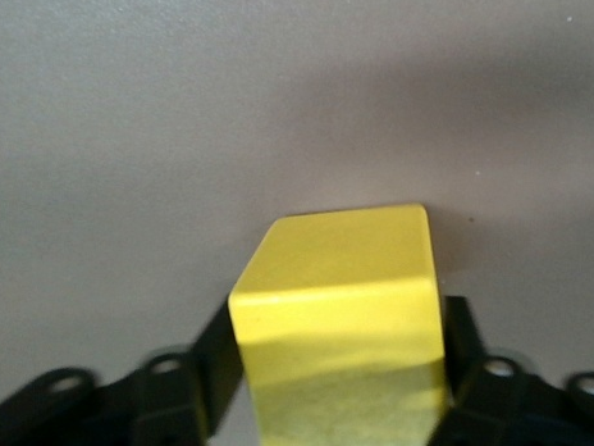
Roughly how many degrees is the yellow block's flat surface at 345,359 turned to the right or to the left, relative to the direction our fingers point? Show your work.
Normal (right, down, forward): x=-0.20, y=0.39, z=-0.90
Fingers: x=0.16, y=-0.27, z=0.95
Result: Left by 3°
